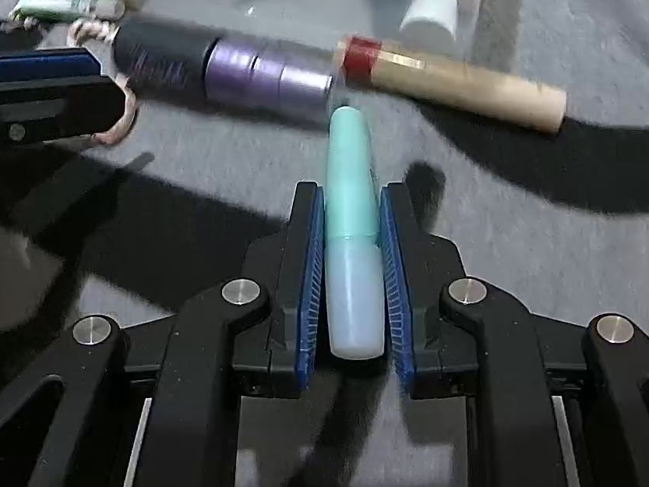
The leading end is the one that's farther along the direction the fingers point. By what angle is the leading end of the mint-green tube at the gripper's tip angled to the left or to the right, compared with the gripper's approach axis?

2° left.

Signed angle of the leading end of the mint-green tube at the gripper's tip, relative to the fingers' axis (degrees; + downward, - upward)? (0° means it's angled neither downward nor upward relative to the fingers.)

-22

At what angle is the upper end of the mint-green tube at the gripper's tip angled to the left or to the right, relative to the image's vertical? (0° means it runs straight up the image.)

3° left.

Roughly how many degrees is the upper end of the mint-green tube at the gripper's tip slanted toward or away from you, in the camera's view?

38° away.

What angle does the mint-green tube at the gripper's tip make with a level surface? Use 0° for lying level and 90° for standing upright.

13°.

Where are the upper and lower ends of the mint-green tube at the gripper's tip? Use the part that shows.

column 346, row 106 and column 358, row 361

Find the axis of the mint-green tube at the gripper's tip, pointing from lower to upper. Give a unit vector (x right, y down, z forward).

x=0.00, y=-0.83, z=0.56

